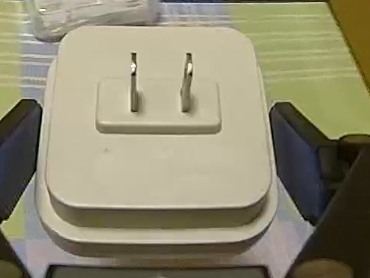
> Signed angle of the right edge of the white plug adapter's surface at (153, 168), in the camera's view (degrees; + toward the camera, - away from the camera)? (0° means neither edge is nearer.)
-1
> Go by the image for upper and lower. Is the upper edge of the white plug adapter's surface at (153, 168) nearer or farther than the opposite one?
farther
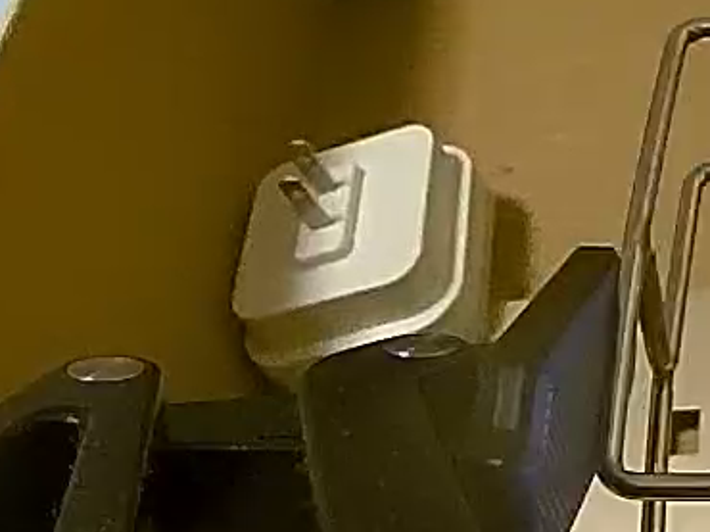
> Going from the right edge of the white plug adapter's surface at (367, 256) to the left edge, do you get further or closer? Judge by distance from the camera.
further
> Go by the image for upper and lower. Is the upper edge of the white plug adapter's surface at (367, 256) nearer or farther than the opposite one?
farther
